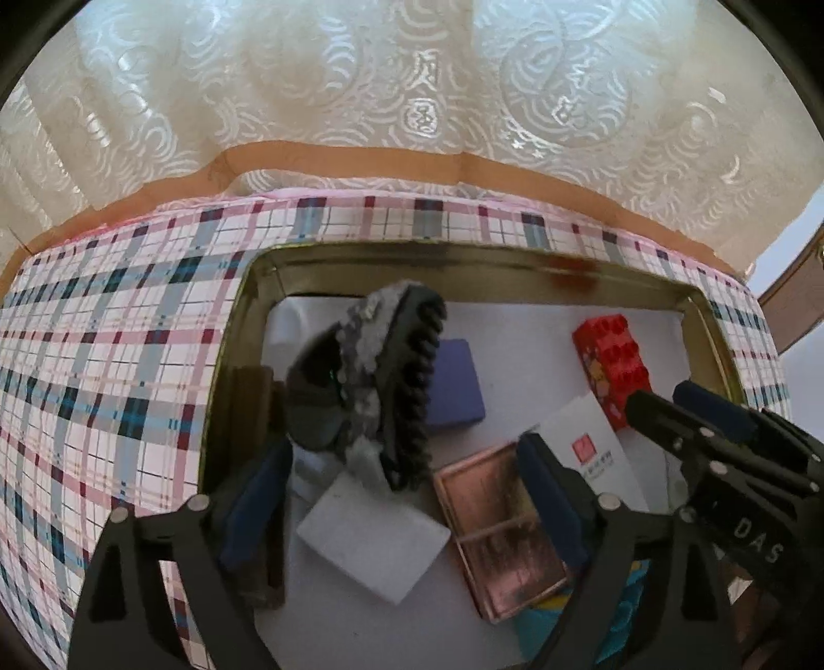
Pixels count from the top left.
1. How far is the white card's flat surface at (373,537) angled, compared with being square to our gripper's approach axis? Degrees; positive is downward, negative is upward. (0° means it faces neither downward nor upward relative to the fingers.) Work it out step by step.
Normal (right, down, forward): [0.11, -0.48, -0.87]
Fingers: [-0.04, -0.21, 0.98]
Result: -41
